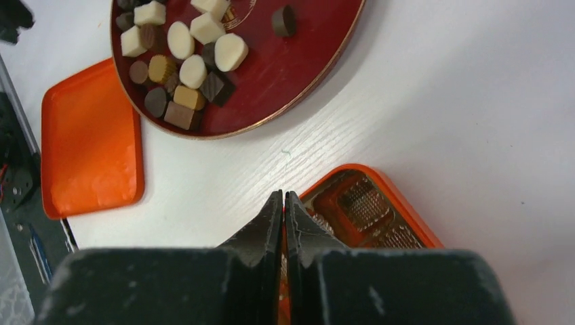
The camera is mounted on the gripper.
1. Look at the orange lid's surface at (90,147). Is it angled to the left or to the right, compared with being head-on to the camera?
to the left
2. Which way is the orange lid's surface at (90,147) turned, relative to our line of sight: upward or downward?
upward
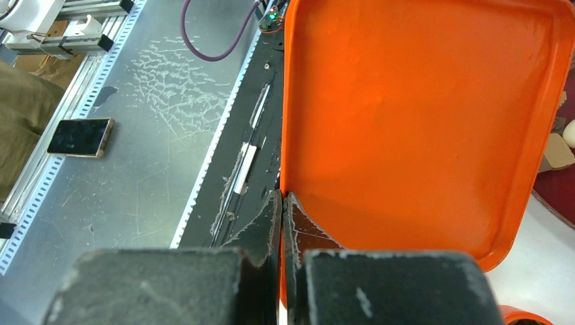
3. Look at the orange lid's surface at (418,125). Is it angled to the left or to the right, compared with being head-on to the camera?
to the right
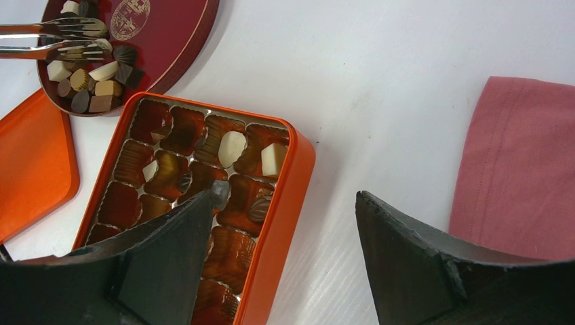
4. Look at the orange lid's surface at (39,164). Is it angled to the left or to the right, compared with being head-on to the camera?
to the left
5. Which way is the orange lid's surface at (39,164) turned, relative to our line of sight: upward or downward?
upward
